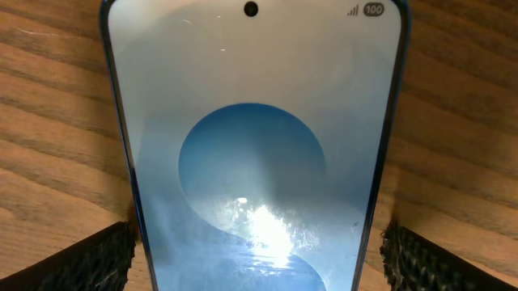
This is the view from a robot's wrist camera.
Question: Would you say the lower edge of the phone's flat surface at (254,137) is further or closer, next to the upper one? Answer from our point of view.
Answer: Further

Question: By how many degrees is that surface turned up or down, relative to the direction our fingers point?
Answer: Up by 5°

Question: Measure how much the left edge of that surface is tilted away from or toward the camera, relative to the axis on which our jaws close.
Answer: Away by 1°

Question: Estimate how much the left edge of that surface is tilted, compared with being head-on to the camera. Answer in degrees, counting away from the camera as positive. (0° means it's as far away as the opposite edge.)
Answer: 3

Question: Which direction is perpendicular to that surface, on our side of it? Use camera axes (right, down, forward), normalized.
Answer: [-0.03, 0.36, -0.93]

